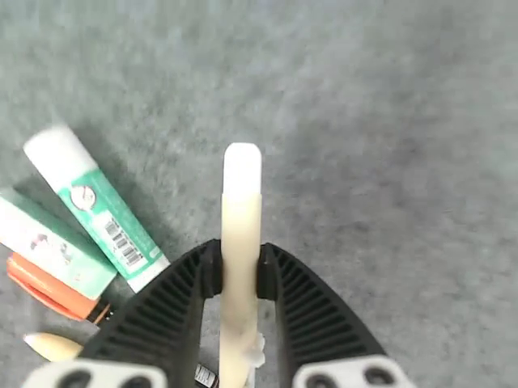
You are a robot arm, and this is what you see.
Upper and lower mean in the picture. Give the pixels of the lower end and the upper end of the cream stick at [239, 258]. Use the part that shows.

[236, 387] and [241, 143]

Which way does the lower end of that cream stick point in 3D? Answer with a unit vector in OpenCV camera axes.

x=-0.03, y=0.98, z=0.18

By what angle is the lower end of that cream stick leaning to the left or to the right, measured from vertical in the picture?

1 degree to the left

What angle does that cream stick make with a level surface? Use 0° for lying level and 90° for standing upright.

4 degrees

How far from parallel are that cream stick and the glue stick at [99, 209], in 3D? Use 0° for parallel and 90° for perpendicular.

34 degrees

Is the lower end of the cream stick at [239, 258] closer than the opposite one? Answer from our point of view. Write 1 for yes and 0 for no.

0

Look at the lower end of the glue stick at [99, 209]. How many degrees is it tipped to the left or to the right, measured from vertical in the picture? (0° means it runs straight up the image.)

36 degrees to the right

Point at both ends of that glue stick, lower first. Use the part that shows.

[152, 280] and [42, 131]

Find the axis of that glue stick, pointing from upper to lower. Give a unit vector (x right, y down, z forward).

x=0.53, y=0.83, z=0.16

